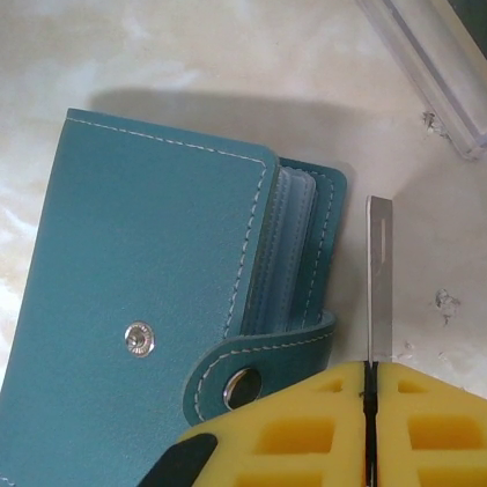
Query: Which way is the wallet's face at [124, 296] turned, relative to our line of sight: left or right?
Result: left
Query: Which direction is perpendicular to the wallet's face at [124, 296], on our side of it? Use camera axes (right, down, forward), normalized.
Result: (-0.56, 0.00, -0.83)
